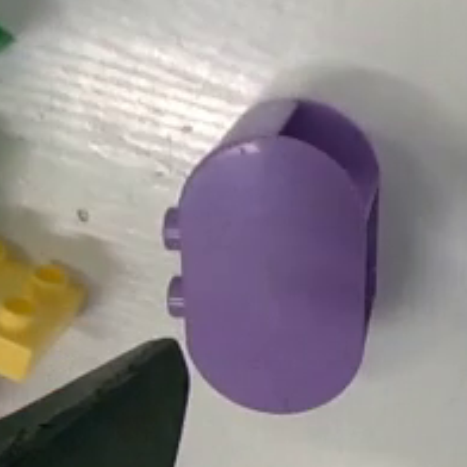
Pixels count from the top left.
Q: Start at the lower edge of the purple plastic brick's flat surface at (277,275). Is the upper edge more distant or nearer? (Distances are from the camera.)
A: nearer
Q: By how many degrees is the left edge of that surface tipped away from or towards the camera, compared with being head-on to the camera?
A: away by 10°
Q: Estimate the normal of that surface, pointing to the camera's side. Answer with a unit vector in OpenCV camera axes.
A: [-0.21, 0.35, -0.91]
